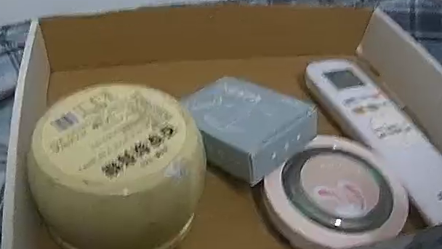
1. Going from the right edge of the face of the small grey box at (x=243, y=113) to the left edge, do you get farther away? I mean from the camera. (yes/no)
yes
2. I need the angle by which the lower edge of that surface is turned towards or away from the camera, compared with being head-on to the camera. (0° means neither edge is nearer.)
towards by 58°
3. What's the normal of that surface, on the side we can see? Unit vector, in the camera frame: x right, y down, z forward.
(-0.13, -0.83, -0.54)
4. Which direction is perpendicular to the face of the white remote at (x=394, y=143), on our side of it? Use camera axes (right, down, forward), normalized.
(0.07, -0.75, -0.66)
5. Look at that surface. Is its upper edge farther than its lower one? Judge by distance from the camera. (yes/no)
yes
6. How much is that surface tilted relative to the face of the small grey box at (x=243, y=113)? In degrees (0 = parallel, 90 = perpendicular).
14°
